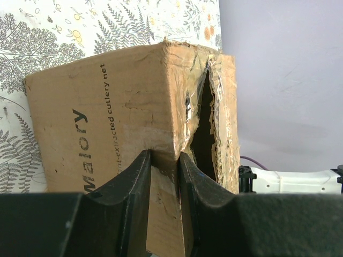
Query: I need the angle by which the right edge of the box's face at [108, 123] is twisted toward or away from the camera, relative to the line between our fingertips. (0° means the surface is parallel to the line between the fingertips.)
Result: 36° toward
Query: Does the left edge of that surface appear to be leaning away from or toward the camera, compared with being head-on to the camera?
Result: Away
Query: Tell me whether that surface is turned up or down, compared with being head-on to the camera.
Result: Down
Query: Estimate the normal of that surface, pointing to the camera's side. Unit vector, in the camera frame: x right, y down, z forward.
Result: (-0.58, 0.23, -0.78)
